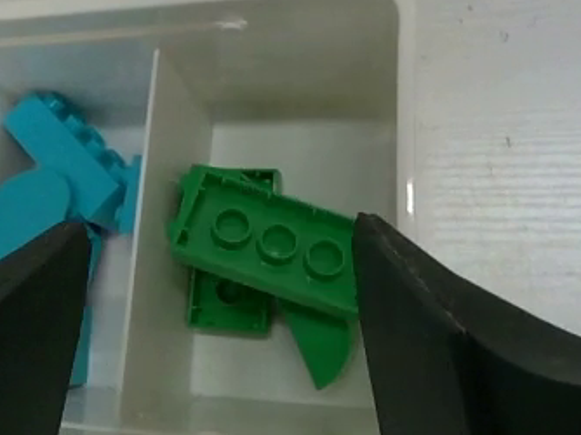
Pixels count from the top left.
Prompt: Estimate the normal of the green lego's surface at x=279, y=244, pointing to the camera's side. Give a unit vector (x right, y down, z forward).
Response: [-0.12, -0.21, -0.97]

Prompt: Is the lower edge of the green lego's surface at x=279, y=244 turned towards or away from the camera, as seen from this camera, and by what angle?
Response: towards the camera by 10°

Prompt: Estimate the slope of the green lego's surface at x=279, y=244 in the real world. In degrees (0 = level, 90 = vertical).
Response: 7°

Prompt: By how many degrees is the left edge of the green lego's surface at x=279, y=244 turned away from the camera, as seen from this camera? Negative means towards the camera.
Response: 8

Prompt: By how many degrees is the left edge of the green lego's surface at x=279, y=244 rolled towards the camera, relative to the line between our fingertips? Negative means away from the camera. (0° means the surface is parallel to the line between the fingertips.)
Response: -10

